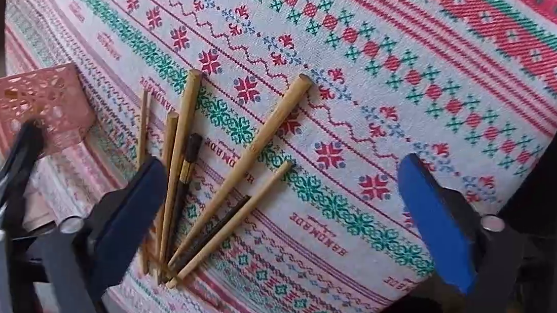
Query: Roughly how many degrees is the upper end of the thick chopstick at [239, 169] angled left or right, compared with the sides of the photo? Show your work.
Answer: Ends: upper [306, 75]; lower [171, 261]
Result: Right by 36 degrees
